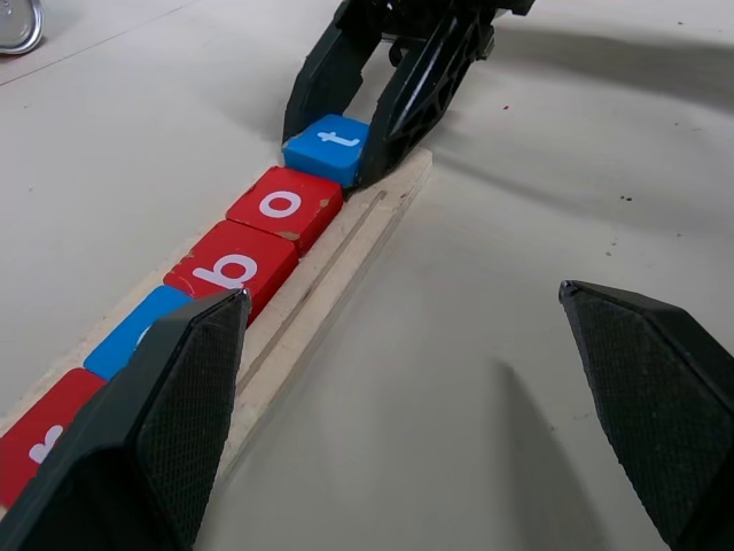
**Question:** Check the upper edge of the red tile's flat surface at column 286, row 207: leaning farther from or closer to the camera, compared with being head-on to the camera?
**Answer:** farther

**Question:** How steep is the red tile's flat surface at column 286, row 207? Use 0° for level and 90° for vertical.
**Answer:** 1°

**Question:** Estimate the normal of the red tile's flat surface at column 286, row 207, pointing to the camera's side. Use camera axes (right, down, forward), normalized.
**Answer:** (-0.03, -0.67, -0.74)

